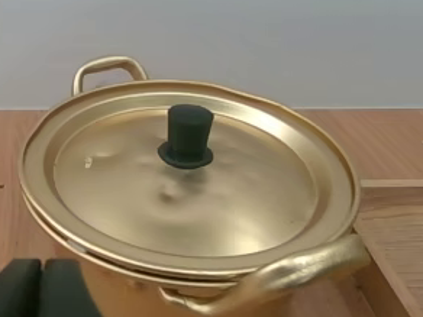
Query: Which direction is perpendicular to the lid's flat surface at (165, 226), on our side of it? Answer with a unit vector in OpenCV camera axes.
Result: (0.11, -0.82, -0.56)
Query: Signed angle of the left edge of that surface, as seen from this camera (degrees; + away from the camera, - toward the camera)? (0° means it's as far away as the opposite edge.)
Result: -6
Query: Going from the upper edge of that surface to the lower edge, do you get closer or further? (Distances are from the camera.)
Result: Closer.
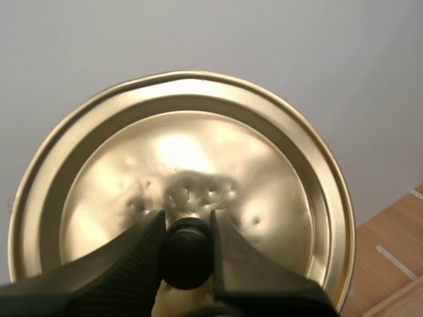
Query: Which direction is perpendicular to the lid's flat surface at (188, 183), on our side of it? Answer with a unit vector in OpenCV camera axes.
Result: (0.02, -0.05, -1.00)
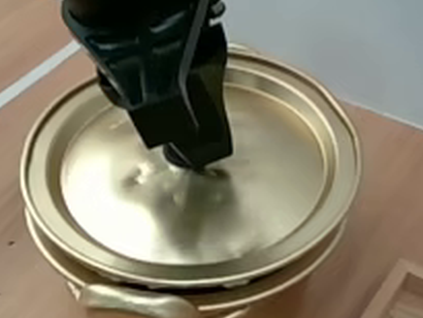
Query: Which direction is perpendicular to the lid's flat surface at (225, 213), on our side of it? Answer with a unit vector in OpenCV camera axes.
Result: (-0.04, -0.75, -0.66)
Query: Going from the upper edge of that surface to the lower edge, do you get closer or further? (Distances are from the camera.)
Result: Closer.
